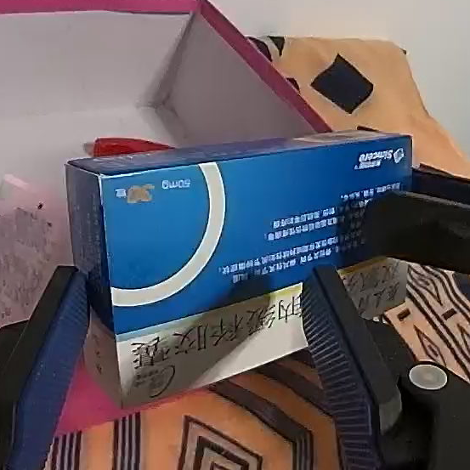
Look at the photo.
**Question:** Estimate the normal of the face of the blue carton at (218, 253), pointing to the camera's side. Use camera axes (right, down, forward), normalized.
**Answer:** [0.55, 0.21, -0.81]

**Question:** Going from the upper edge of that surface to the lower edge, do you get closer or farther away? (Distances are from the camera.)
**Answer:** farther away

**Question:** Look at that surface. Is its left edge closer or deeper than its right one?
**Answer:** closer

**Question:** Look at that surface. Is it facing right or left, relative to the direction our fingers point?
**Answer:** right

